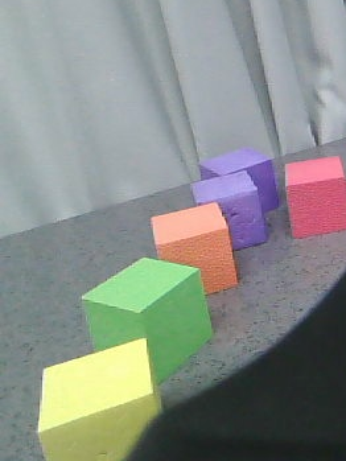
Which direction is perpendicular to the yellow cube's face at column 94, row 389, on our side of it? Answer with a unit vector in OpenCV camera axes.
(-0.21, -0.89, -0.41)

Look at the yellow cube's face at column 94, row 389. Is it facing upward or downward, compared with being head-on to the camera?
up

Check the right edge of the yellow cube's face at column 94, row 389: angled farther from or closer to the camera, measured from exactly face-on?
closer

